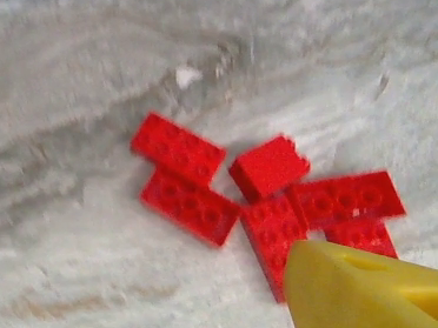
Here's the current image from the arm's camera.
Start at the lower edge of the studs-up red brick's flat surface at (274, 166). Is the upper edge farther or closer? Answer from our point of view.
farther
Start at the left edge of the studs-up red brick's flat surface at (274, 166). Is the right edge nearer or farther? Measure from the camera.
farther
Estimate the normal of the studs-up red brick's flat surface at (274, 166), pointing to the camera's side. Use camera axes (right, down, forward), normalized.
x=0.17, y=-0.29, z=-0.94
